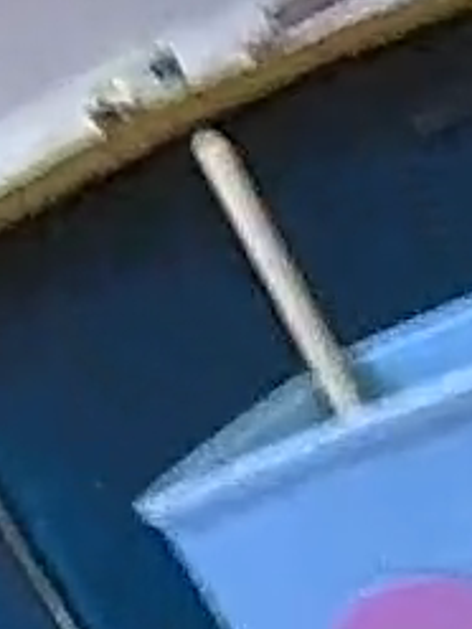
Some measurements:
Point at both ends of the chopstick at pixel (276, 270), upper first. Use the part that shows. (201, 126) and (353, 414)
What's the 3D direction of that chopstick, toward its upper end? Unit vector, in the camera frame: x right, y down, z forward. [-0.43, -0.80, 0.42]
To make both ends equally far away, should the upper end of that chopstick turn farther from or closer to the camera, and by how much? turn it 26° closer to the camera
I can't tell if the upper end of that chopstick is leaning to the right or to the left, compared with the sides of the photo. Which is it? left
